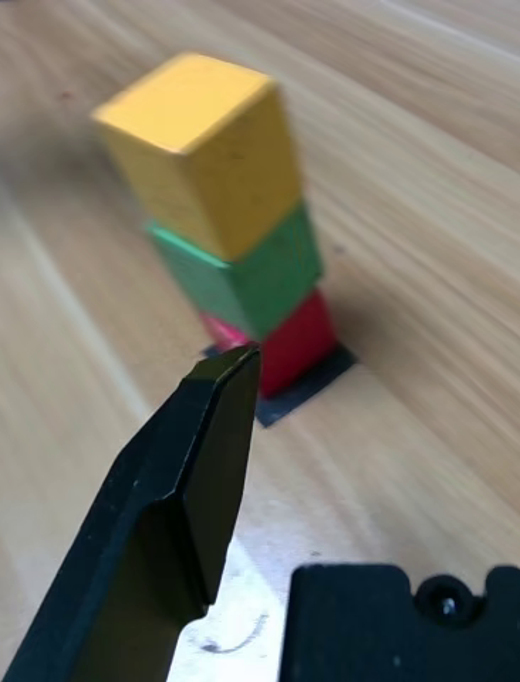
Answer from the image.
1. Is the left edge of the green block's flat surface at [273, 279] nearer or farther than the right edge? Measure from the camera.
nearer
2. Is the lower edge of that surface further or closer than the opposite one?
further
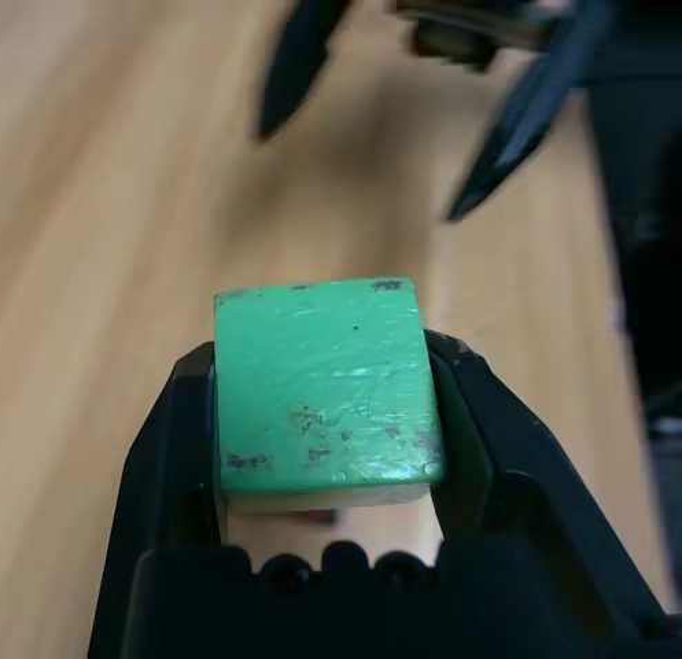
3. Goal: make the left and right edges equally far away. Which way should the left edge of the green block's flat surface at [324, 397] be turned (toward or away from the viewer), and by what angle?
turn it away from the viewer by 2°
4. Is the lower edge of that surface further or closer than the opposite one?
closer
